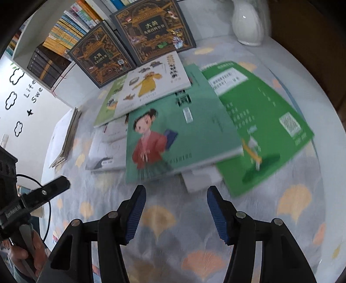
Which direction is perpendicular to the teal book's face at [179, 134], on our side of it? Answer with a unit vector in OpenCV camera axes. [-0.42, -0.45, -0.79]
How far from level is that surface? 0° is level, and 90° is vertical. 2 degrees
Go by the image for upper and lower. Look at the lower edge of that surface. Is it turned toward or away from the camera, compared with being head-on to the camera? toward the camera
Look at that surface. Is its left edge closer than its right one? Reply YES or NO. NO
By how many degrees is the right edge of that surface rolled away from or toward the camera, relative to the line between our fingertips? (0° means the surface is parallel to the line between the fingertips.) 24 degrees toward the camera
